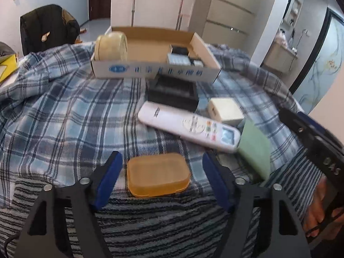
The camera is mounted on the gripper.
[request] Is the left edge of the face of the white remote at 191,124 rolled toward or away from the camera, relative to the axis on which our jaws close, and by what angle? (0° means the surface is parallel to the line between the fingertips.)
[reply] 7° toward the camera
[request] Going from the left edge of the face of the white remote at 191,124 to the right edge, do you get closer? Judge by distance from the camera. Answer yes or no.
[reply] no
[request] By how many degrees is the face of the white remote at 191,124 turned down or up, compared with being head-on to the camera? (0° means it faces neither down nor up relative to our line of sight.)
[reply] 36° up
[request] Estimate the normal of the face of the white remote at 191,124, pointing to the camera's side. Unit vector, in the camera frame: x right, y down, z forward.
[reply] x=0.19, y=-0.53, z=-0.83
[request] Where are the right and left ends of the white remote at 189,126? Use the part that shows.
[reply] 238,144 and 139,109
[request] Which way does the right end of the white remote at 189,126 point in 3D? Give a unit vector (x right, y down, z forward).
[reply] x=0.94, y=0.33, z=0.00
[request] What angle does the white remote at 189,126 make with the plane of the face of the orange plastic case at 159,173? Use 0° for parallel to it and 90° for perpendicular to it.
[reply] 3°
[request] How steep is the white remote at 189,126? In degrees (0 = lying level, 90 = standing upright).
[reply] 0°
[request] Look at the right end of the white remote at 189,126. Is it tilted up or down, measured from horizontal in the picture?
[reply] down
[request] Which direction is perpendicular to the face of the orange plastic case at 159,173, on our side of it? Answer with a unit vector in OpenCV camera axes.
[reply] x=0.19, y=-0.72, z=-0.67
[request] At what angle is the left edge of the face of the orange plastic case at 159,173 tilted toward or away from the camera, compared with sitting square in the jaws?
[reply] 8° toward the camera
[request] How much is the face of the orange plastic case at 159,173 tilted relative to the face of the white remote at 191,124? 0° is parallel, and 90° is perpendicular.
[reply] 14°
